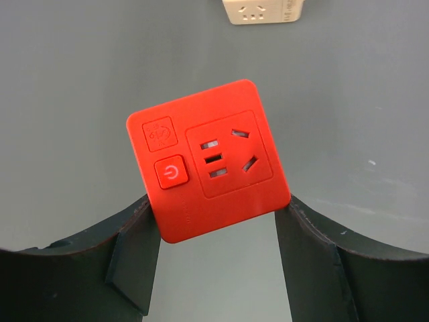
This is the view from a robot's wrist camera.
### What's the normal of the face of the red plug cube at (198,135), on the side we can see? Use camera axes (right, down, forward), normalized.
x=0.07, y=-0.05, z=-1.00

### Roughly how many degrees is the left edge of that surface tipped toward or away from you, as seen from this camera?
1 degree toward

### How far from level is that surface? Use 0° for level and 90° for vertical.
20 degrees

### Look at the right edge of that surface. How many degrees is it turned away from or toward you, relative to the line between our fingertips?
6 degrees away

